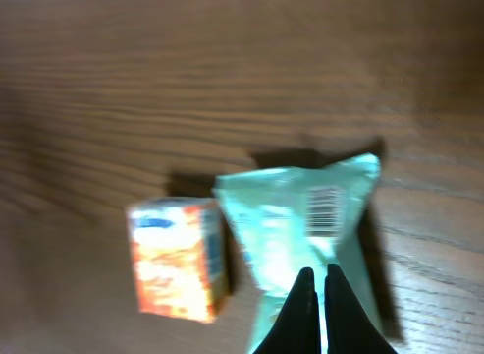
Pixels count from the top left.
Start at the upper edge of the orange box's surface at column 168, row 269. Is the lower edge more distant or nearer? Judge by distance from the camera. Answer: more distant
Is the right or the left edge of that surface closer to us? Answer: the right edge
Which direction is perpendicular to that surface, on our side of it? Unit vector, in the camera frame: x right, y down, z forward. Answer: x=-0.49, y=0.16, z=-0.85
